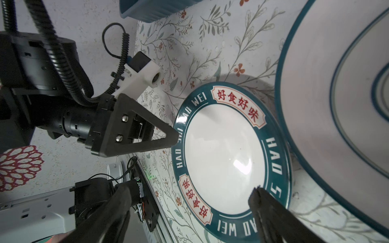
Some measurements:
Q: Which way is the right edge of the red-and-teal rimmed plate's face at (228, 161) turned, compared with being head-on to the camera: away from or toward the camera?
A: Toward
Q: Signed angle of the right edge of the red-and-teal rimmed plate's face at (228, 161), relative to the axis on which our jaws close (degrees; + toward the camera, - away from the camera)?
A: 50
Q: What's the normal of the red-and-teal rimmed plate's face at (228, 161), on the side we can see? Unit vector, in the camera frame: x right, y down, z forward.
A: x=-0.75, y=0.02, z=-0.66
